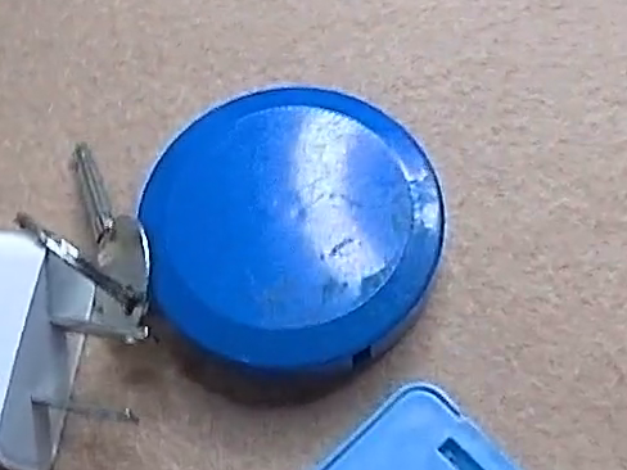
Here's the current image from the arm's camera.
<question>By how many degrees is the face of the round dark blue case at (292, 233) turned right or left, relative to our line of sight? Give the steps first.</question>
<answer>Normal (right, down, forward): x=-0.03, y=-0.38, z=-0.93
Result: 3 degrees left</answer>
